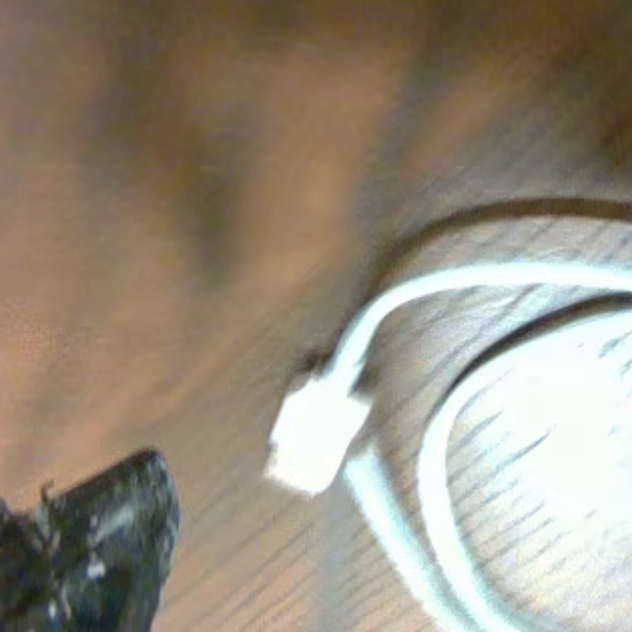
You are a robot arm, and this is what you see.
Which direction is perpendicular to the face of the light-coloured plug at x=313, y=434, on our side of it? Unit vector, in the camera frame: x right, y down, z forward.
x=-0.36, y=0.48, z=-0.80
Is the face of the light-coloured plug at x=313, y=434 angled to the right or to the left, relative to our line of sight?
left
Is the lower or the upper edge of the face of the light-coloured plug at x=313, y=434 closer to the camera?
upper
